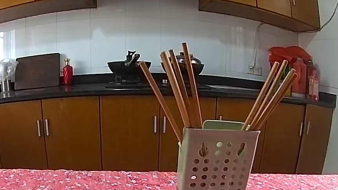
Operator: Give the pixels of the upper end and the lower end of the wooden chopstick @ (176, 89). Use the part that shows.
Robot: (162, 51) and (188, 127)
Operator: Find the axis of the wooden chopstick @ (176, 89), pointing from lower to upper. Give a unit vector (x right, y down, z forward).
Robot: [-0.30, -0.88, -0.36]
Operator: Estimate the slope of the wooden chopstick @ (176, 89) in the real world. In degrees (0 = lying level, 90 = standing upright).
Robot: 63 degrees.
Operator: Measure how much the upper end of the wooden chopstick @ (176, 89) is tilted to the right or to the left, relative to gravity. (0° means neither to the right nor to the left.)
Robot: 20 degrees left.
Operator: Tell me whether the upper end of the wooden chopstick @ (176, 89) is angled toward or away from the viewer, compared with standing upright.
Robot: Toward.
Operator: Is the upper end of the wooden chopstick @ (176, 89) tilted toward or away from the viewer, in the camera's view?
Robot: Toward.
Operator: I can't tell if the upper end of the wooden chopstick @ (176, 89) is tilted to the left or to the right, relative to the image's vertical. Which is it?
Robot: Left.
